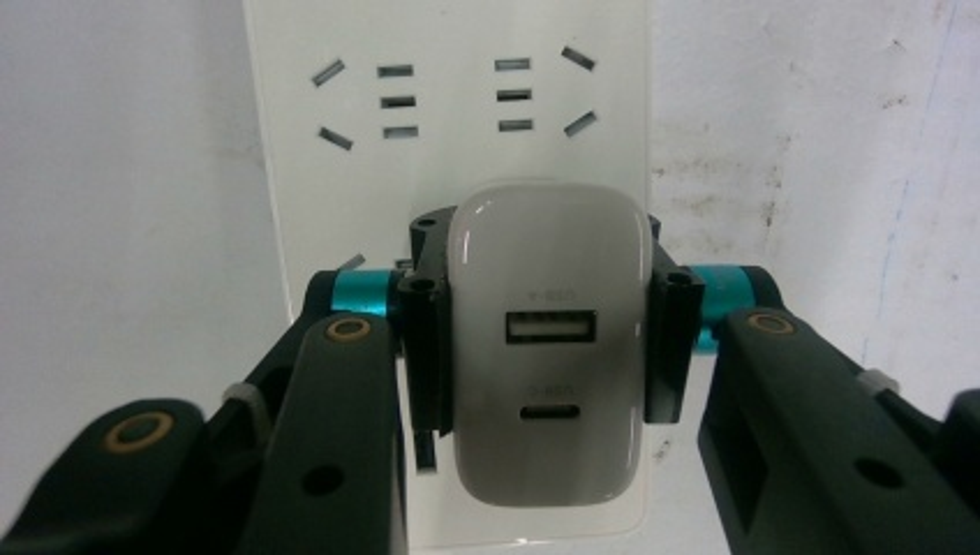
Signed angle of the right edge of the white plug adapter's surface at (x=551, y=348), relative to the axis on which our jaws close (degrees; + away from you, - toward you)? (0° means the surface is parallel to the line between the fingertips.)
0

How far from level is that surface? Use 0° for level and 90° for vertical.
2°.

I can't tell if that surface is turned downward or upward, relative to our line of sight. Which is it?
Down.

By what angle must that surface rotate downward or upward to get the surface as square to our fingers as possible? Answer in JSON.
{"turn": "down", "degrees": 8}

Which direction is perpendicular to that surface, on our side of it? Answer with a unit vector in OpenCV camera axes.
[0.00, 0.18, -0.98]

